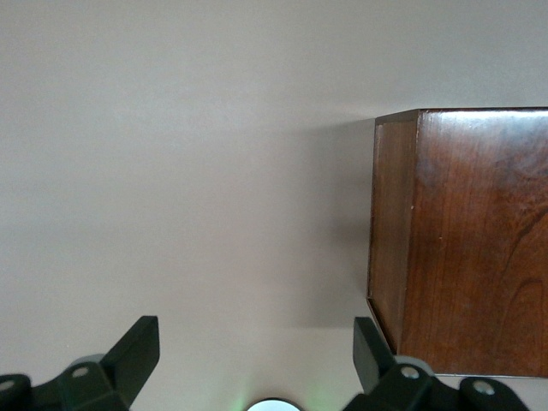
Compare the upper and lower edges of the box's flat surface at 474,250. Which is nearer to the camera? Upper
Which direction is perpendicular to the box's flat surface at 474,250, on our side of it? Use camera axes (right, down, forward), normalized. x=-0.07, y=0.20, z=-0.98
